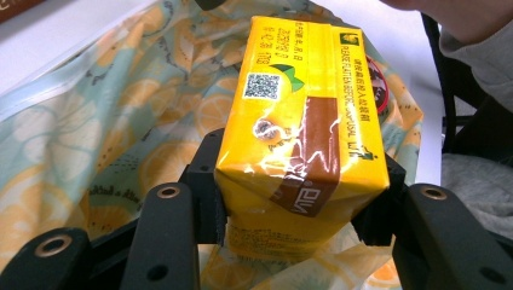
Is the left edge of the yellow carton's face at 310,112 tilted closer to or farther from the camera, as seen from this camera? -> Closer to the camera.
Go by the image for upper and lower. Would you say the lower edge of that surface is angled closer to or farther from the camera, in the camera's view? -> Closer to the camera.
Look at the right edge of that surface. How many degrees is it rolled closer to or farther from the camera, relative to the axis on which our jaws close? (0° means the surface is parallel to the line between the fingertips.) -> Farther from the camera by 5°.
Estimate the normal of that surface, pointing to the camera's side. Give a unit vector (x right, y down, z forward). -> x=0.08, y=-0.50, z=-0.86
